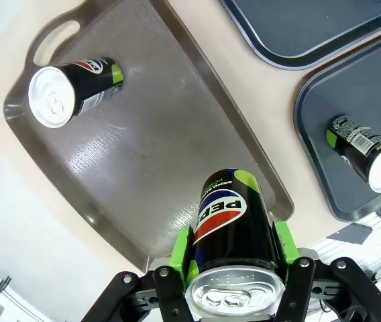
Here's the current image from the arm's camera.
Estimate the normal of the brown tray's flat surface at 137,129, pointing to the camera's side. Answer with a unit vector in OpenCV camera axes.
x=-0.08, y=0.45, z=-0.89
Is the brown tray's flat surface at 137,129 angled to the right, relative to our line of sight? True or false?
False.
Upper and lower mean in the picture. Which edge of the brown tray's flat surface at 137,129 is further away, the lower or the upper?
The lower edge.
